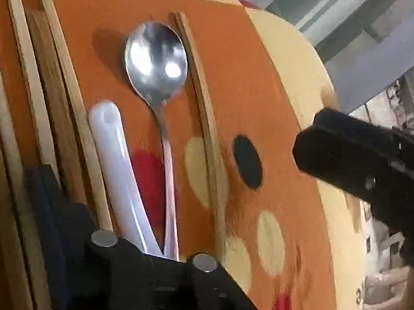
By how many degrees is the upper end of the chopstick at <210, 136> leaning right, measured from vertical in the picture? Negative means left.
-9
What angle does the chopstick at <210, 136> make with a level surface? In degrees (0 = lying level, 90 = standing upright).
1°
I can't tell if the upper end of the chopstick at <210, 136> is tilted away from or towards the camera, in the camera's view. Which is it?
Away from the camera
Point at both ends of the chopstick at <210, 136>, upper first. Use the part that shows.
<181, 11> and <220, 263>
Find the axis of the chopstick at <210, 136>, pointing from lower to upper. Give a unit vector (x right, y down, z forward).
x=-0.16, y=-0.96, z=0.24
